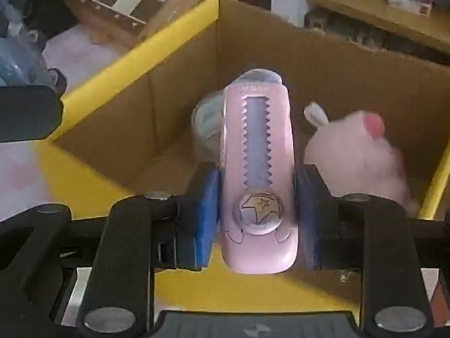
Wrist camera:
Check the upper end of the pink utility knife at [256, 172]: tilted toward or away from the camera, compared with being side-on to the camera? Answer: Away.
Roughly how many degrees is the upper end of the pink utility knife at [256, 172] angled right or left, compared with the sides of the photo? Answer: 1 degree left.
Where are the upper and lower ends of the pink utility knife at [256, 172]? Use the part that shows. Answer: [254, 69] and [259, 275]
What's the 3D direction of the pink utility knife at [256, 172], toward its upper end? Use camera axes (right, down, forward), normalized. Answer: x=0.01, y=-0.88, z=0.47
